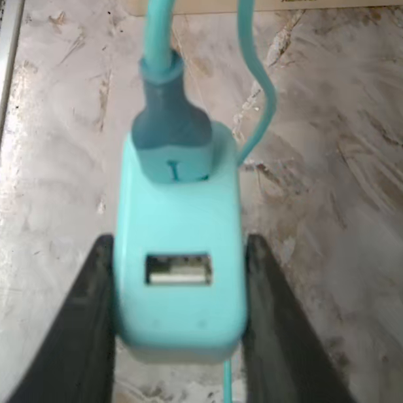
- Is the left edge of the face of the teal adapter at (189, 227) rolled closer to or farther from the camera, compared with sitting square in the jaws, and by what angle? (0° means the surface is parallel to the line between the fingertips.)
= 1° closer
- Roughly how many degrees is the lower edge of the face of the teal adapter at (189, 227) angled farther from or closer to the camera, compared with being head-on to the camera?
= 12° closer
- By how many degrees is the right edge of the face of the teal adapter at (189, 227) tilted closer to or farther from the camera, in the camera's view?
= 2° farther
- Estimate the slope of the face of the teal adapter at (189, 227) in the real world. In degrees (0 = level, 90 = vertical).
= 10°
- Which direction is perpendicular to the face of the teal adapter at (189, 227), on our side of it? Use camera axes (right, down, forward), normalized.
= x=0.06, y=-0.24, z=-0.97
